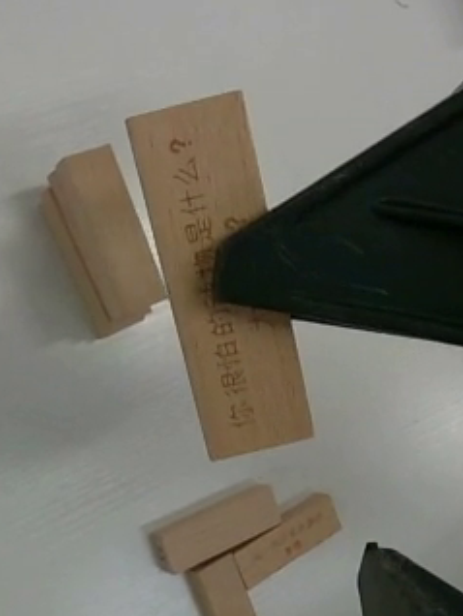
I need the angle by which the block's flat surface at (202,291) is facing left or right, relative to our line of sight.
0 degrees.
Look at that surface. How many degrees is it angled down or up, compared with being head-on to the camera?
1 degree down.
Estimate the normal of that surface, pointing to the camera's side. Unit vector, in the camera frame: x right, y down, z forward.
[0.04, 0.04, -1.00]
